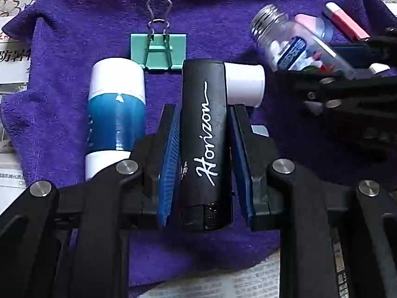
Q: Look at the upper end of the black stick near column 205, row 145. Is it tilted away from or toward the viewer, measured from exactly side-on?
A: away
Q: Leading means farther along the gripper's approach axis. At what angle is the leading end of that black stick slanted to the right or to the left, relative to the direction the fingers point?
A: 0 degrees
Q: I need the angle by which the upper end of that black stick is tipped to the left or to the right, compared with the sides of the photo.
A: 0 degrees
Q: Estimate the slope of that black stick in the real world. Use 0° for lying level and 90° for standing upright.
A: 2 degrees
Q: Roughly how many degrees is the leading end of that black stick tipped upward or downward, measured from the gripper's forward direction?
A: 34 degrees up
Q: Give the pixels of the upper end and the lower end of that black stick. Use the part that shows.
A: column 204, row 58 and column 205, row 232
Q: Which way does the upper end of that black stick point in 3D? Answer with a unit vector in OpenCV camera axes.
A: (0.01, -0.95, 0.32)
